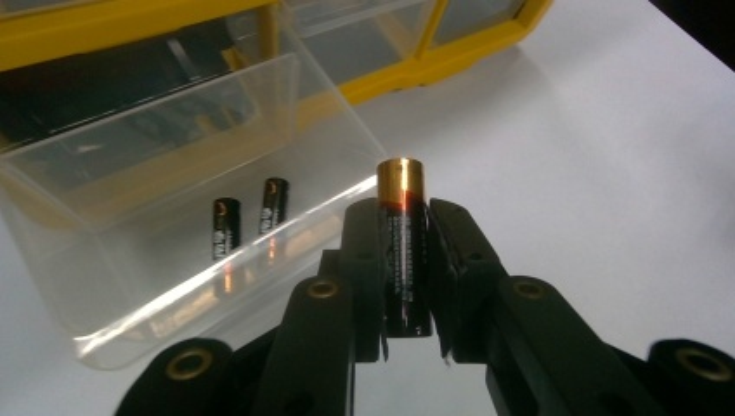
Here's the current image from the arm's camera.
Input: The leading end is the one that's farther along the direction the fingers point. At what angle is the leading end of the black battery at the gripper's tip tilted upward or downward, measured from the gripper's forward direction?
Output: 63 degrees up
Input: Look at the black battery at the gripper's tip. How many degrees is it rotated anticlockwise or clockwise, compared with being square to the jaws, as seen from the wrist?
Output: 1 degree anticlockwise
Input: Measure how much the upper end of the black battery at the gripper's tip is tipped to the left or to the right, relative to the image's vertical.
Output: 2 degrees left
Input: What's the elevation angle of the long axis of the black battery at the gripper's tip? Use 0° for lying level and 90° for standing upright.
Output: 13 degrees
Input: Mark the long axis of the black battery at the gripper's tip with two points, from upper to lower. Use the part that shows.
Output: (401, 158) and (407, 337)
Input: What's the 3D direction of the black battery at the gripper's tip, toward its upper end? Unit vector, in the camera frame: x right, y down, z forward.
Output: x=-0.02, y=-0.98, z=0.17
